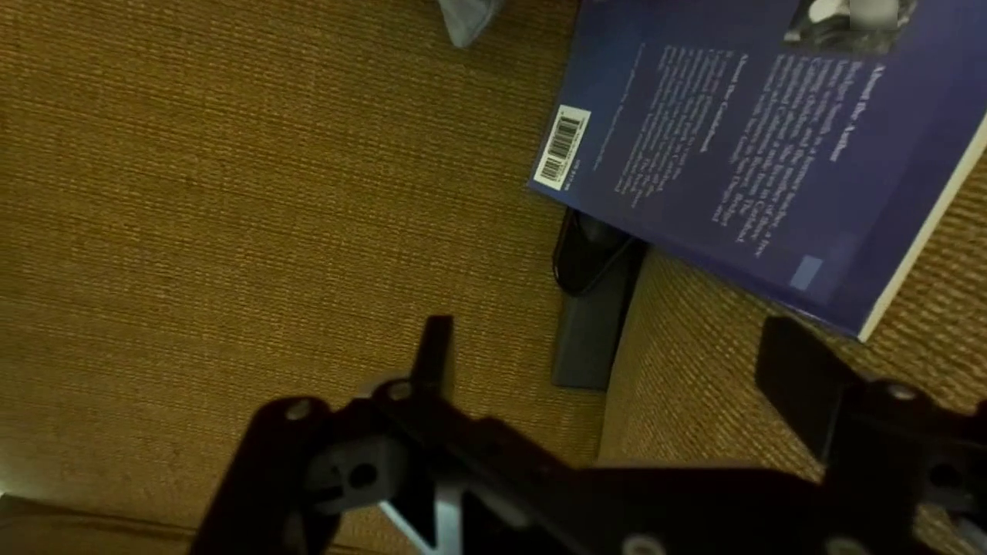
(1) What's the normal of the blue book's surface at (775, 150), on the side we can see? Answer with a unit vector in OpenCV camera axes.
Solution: x=-0.78, y=-0.17, z=-0.60
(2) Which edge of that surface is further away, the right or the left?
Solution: The left edge.
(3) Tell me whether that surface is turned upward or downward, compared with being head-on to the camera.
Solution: Upward.
